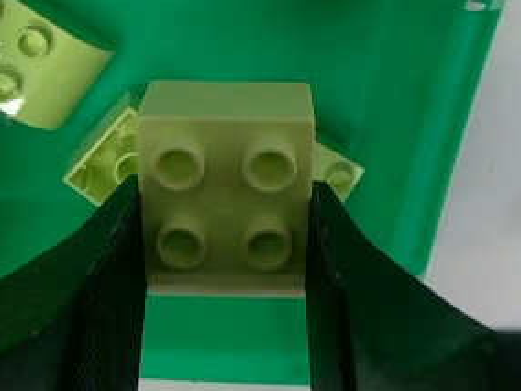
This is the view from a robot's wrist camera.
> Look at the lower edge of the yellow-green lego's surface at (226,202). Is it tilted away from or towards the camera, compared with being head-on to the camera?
Away from the camera
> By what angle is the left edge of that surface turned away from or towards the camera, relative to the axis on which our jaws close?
Towards the camera by 3°
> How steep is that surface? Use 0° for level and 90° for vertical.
8°
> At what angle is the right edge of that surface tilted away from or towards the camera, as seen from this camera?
0°
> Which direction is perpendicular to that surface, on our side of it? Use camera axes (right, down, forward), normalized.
(0.05, 0.43, -0.90)
